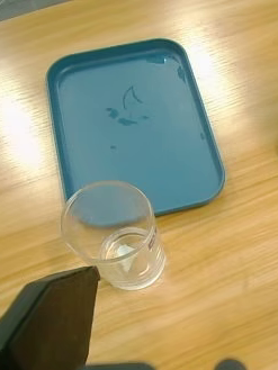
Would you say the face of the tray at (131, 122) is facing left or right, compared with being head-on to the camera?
left
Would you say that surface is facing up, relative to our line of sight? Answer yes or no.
yes
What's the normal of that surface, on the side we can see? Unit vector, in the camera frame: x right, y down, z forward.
(-0.20, -0.55, -0.81)
